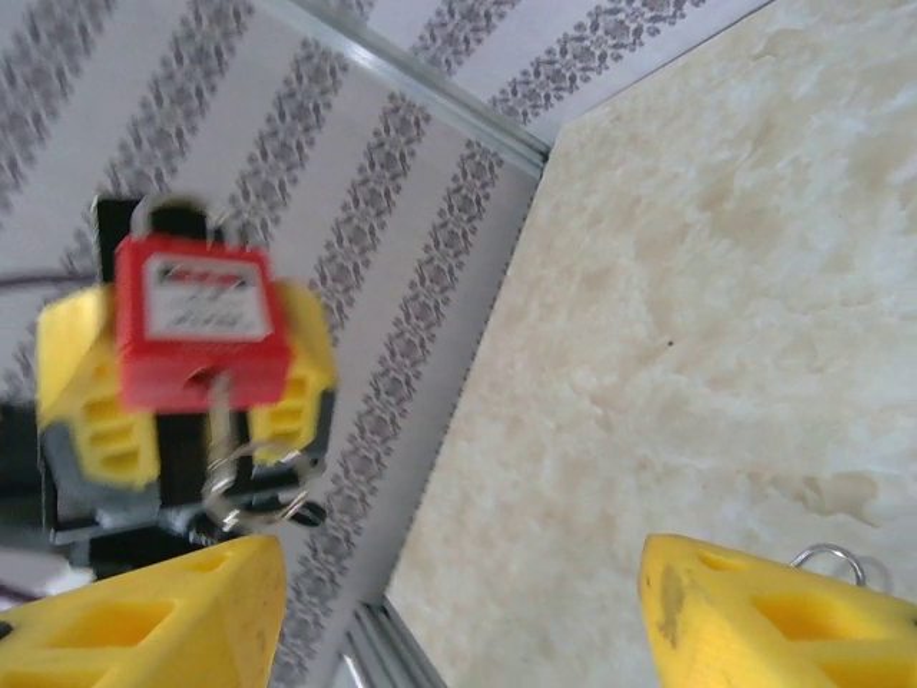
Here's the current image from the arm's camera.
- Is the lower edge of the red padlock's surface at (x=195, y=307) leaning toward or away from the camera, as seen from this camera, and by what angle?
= 48 deg toward
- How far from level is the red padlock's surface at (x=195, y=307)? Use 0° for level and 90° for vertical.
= 80 deg
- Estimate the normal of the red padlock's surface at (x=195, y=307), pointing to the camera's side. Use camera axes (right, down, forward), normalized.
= (0.37, -0.70, -0.61)
